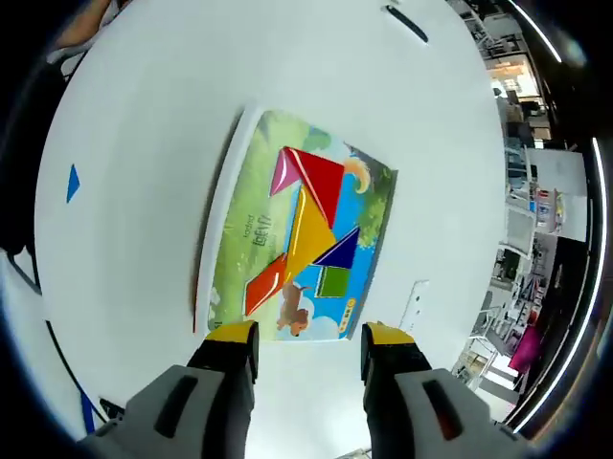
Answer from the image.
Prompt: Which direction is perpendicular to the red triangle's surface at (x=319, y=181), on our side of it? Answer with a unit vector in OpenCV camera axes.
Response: x=0.39, y=0.12, z=-0.91

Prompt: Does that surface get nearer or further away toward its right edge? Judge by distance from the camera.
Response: further away

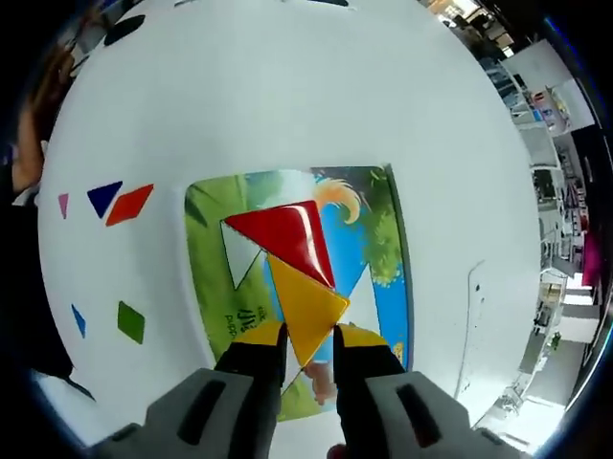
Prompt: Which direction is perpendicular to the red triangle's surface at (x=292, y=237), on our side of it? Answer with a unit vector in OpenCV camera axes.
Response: x=0.20, y=-0.10, z=-0.97

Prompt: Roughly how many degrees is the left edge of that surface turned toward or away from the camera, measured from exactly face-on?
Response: toward by 8 deg

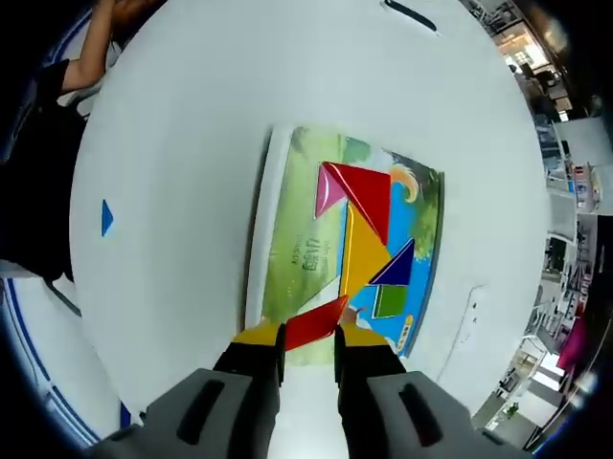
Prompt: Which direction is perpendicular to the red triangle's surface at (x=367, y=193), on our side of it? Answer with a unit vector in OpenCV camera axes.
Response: x=0.17, y=0.01, z=-0.99

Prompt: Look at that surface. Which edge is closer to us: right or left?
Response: left

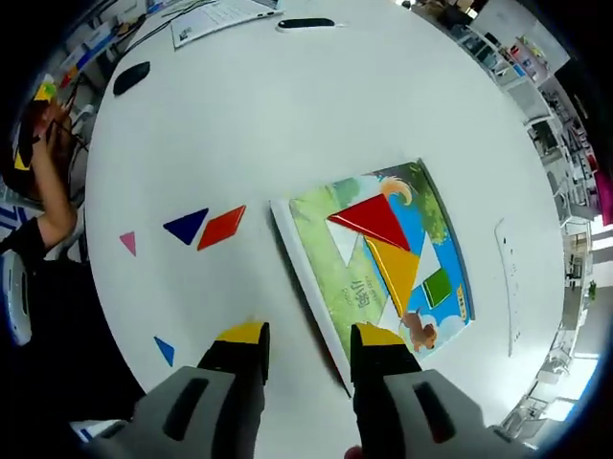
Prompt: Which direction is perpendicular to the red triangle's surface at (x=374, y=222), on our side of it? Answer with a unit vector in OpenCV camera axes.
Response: x=0.06, y=-0.19, z=-0.98

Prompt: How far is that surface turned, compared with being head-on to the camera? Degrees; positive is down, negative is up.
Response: -14

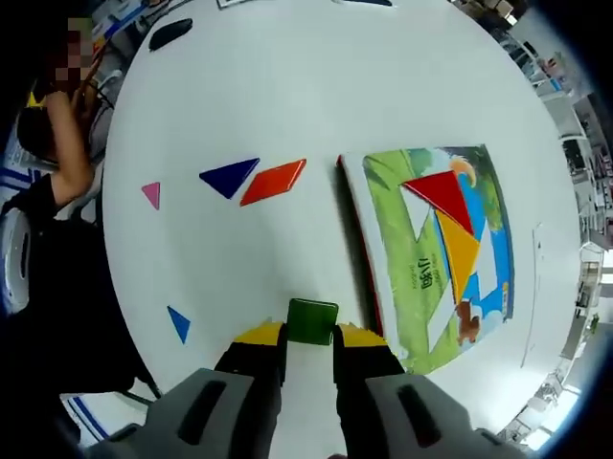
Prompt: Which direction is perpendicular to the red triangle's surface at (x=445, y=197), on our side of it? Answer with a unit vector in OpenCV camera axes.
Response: x=-0.01, y=-0.09, z=-1.00

